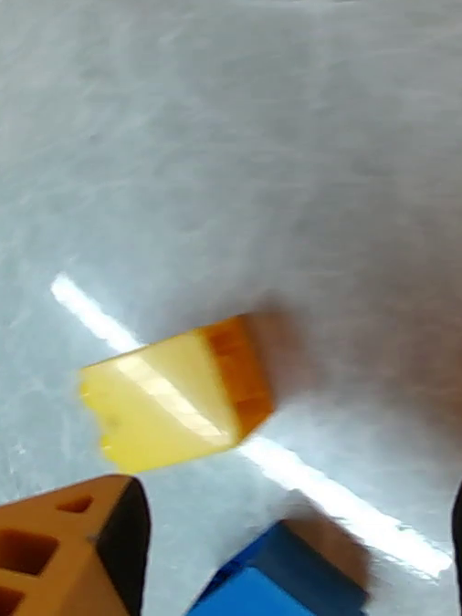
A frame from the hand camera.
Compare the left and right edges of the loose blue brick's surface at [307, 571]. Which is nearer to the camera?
left
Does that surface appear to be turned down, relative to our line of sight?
no
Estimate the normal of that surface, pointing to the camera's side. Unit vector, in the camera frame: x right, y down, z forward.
[0.64, -0.71, -0.29]
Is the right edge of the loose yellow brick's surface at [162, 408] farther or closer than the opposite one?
closer
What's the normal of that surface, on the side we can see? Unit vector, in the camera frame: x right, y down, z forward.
[-0.30, 0.04, -0.95]
